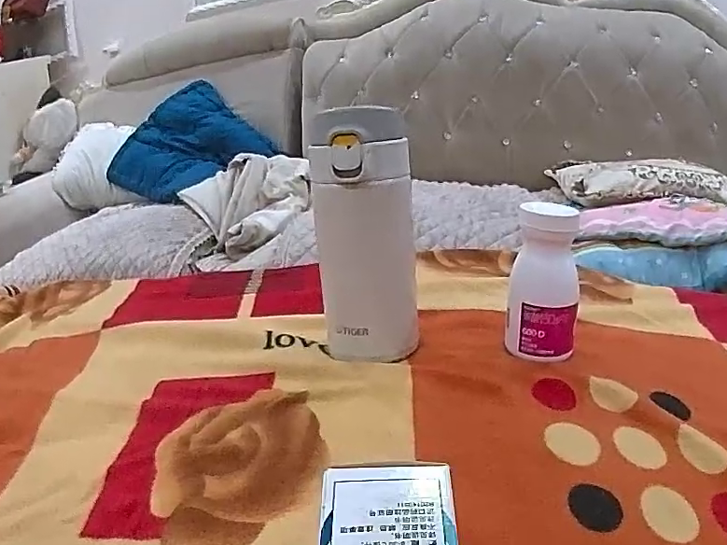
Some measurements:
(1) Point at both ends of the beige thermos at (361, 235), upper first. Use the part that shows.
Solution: (347, 108) and (374, 363)
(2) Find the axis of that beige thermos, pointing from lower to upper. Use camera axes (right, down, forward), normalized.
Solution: x=-0.10, y=-0.93, z=-0.35
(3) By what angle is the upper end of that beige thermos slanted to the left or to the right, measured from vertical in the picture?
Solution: 6 degrees to the left
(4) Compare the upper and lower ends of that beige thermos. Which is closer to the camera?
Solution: The upper end
